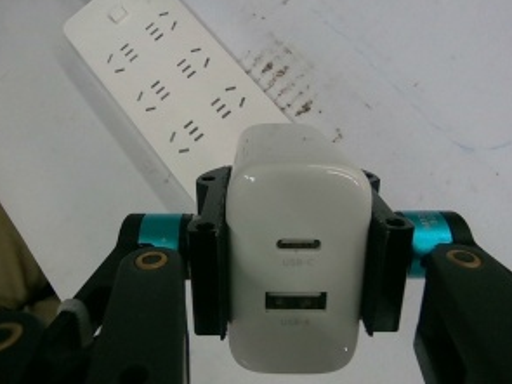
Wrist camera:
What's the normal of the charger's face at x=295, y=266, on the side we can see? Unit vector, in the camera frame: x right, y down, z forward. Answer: (0.00, 0.32, -0.95)
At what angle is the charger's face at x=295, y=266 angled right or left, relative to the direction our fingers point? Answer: 2 degrees left.
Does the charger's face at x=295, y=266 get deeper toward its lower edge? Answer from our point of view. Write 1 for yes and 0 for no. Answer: 1
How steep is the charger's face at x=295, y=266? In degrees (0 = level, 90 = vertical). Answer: 28 degrees.
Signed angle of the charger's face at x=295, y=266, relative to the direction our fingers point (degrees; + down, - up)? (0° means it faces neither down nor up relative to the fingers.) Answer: -2
